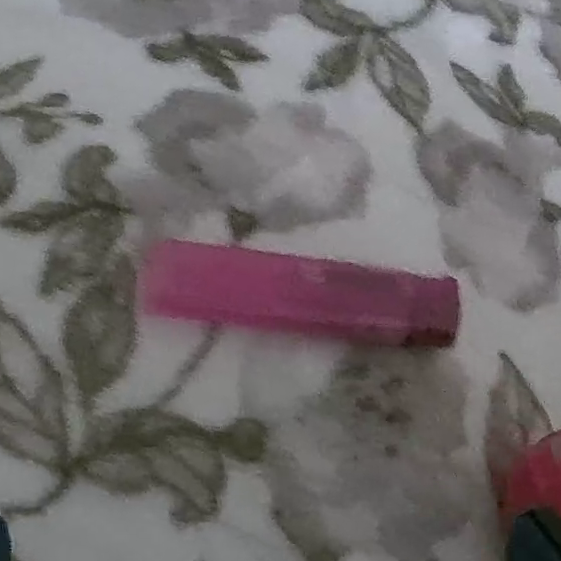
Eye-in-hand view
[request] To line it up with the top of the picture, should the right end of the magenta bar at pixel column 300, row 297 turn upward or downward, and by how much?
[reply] Turn it 9° up
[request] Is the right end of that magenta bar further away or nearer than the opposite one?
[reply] Further away
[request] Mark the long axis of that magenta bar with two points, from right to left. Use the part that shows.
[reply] column 458, row 323 and column 141, row 274
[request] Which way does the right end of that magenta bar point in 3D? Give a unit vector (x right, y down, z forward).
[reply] [0.98, 0.15, 0.13]
